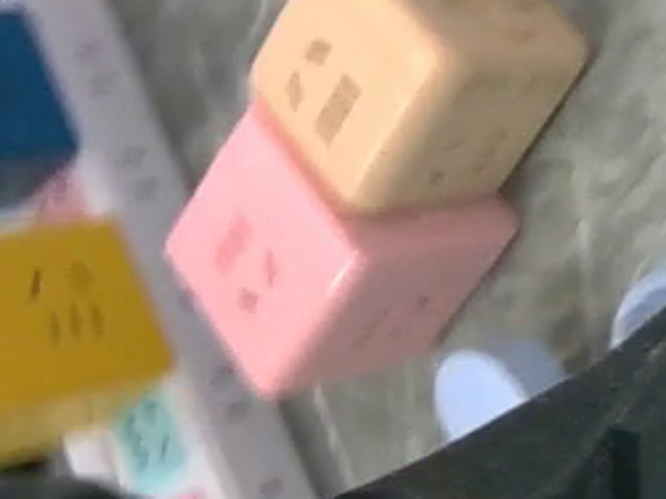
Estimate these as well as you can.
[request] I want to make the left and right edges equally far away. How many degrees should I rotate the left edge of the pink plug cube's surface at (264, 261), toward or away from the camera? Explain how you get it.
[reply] Normal (right, down, forward): [-0.75, 0.15, -0.64]
Result: Turn it toward the camera by 52°
